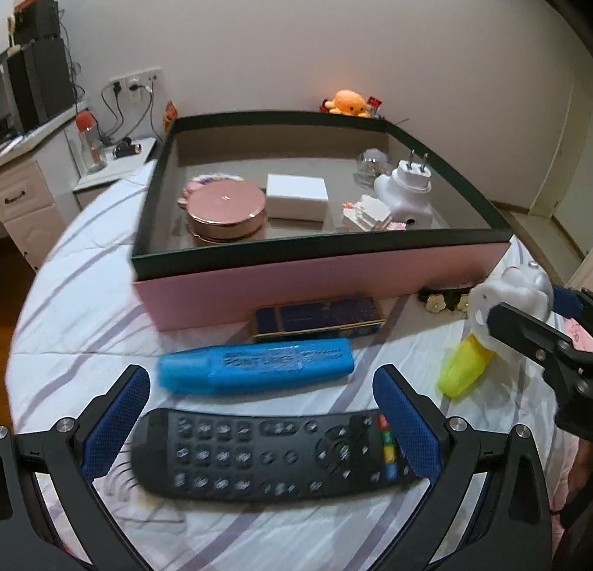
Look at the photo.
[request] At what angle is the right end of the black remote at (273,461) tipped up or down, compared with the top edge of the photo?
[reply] 1° up
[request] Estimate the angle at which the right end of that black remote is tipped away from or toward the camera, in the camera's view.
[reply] 7° away
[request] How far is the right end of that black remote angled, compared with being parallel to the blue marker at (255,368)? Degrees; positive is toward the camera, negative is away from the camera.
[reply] 0
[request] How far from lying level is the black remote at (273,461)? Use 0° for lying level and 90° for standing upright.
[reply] 2°
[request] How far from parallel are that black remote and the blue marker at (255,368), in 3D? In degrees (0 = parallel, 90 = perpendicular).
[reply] 7°
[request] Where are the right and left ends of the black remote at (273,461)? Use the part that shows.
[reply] (415,443) and (131,446)
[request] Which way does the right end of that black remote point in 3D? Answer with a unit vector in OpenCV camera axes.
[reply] x=0.98, y=0.04, z=0.17
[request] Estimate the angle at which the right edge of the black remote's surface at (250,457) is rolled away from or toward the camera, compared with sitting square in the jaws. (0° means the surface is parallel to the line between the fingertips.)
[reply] 2° away
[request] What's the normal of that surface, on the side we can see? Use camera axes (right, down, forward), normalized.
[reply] x=0.15, y=-0.67, z=-0.73
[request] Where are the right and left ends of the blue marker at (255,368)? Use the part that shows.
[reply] (353,357) and (157,373)
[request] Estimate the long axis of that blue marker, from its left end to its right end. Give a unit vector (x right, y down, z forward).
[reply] x=0.97, y=-0.05, z=0.25
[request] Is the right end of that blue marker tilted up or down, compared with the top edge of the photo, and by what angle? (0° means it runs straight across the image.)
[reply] 5° up
